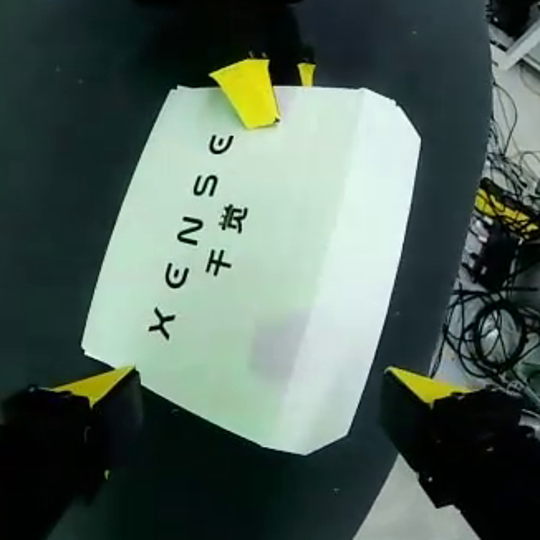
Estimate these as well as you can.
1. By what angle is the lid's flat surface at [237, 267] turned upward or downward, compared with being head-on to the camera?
Upward by 12 deg.
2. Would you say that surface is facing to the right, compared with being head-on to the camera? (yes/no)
No.
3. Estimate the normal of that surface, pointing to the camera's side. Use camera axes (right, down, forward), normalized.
x=-0.37, y=-0.18, z=-0.91
